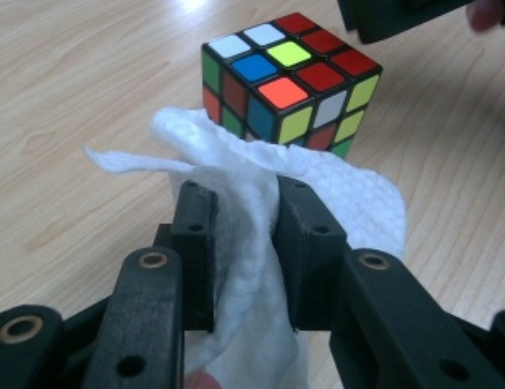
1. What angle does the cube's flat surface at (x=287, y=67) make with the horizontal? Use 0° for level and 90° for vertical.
1°.
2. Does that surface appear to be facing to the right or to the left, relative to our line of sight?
To the right.
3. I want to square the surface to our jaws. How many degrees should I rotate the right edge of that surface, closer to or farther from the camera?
Turn it 1° farther from the camera.
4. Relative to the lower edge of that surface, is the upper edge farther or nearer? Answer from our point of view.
Farther.
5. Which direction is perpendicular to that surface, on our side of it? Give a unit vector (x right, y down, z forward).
(0.08, -0.58, -0.81)
